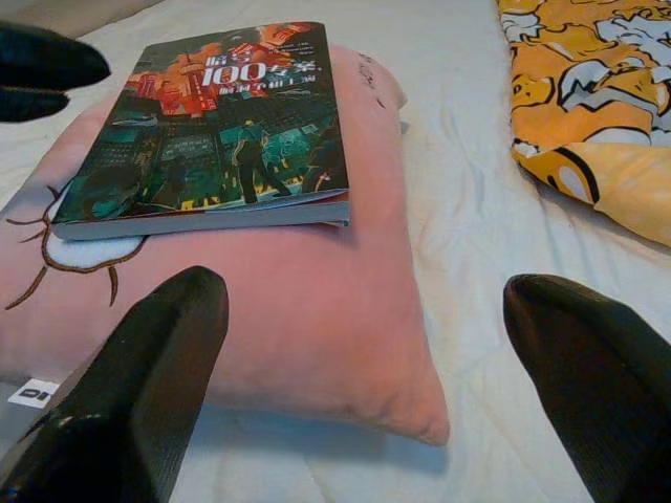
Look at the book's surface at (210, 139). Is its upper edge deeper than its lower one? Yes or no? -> Yes
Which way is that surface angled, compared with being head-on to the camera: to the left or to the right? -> Left
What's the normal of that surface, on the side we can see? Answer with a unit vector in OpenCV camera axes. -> (-0.09, -0.64, -0.77)
